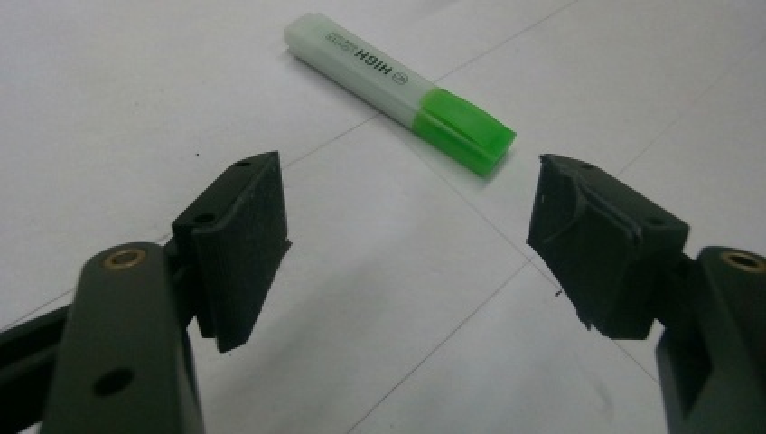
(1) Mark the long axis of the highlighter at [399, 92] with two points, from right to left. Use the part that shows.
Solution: [503, 157] and [287, 23]
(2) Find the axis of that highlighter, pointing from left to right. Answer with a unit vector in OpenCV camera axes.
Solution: (0.79, 0.57, -0.23)
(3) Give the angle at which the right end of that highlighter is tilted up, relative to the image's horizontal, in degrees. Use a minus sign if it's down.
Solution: -32
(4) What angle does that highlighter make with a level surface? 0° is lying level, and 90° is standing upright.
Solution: 1°
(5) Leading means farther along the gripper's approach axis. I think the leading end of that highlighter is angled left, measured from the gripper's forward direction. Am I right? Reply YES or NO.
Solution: YES
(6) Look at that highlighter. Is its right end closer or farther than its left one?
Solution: closer
